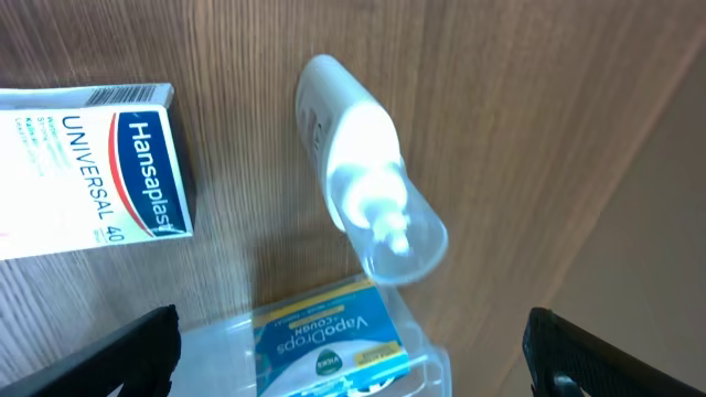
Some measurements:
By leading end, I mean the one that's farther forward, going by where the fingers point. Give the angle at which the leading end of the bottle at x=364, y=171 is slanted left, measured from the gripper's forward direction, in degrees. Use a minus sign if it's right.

22

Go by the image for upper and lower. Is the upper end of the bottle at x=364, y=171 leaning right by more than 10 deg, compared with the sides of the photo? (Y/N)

N

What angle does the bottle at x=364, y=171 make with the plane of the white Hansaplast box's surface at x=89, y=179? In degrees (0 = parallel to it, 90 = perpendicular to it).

66 deg

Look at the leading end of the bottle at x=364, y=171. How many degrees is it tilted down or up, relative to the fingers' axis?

up by 33 deg

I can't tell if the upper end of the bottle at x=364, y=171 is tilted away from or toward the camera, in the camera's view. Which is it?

away

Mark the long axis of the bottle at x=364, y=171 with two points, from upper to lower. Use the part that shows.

x=314, y=57 and x=412, y=282

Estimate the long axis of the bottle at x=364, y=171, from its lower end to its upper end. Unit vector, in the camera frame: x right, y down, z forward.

[-0.32, -0.81, 0.49]

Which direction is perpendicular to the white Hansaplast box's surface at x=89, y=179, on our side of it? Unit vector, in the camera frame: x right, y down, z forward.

[0.26, 0.53, -0.80]

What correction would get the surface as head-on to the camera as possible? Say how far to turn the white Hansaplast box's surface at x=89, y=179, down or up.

turn it up by 31 deg

